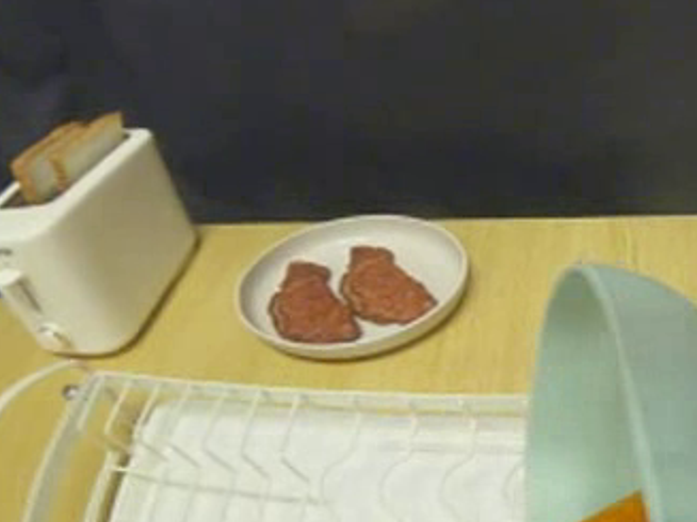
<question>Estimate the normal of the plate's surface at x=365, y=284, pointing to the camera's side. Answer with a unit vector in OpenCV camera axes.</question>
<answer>x=-0.17, y=-0.80, z=-0.57</answer>
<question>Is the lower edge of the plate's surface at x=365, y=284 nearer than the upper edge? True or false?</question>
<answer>true</answer>
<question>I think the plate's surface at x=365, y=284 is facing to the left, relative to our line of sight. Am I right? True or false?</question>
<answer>true</answer>
